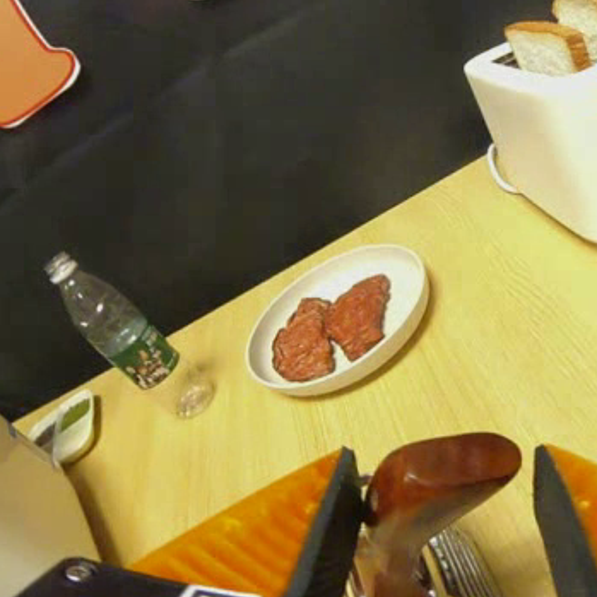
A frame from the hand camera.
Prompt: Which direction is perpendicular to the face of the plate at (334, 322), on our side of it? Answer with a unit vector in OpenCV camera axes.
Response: [-0.54, -0.67, -0.51]

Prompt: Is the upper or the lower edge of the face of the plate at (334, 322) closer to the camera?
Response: the lower edge

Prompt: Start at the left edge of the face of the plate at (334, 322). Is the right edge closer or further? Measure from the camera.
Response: closer

